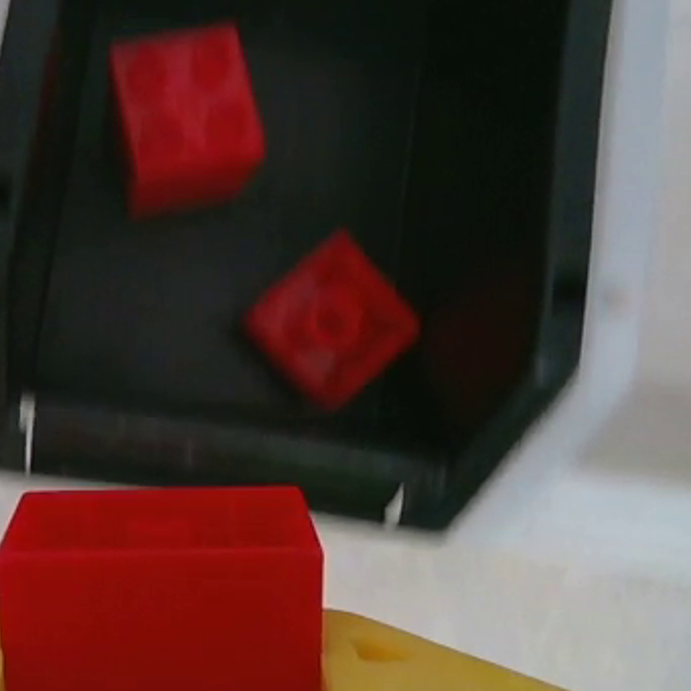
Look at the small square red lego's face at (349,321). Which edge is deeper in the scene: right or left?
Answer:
Right
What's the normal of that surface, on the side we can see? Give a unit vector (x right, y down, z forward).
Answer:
[0.20, 0.10, -0.98]
